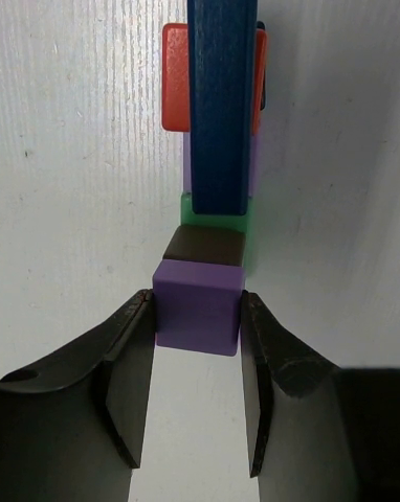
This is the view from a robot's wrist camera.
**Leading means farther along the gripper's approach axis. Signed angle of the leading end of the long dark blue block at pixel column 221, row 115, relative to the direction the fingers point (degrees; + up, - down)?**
67

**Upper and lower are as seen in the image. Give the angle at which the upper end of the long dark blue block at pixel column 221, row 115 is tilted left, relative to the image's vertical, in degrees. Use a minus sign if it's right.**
-2

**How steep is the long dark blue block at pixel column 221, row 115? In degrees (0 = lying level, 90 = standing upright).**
1 degree.

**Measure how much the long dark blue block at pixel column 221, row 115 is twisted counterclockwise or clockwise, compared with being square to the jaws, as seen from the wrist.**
2 degrees clockwise.

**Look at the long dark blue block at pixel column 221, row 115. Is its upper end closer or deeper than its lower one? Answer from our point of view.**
Closer.

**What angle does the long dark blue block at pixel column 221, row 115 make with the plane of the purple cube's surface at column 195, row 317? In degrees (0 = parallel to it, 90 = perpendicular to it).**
1 degree.

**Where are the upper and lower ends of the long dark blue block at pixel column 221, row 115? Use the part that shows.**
column 225, row 0 and column 218, row 214

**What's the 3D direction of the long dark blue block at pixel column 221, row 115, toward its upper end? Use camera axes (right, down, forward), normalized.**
(0.01, -0.89, -0.45)

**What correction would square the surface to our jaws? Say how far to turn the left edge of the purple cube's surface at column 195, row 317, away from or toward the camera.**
Turn it 8 degrees toward the camera.

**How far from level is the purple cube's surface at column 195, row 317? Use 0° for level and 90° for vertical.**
5 degrees.

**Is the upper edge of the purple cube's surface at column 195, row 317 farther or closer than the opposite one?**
Closer.

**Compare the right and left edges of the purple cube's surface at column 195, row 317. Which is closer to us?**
Right.

